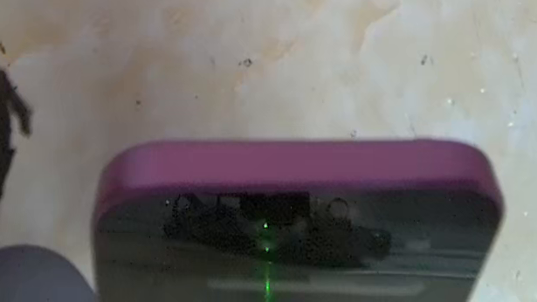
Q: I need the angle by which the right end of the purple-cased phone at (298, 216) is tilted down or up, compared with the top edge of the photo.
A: Down by 1°.
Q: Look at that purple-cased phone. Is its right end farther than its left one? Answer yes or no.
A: Yes.
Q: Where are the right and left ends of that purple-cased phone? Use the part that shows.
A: (504, 218) and (94, 214)
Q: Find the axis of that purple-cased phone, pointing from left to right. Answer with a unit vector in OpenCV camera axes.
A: (0.99, 0.03, 0.15)
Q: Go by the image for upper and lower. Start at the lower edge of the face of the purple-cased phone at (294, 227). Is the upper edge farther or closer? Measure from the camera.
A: Closer.
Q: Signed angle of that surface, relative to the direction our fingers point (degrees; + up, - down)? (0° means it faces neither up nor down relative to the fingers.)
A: -1
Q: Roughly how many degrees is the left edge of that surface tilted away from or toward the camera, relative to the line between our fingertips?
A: Toward by 4°.
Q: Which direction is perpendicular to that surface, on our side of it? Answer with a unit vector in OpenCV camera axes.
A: (0.06, 0.85, -0.52)
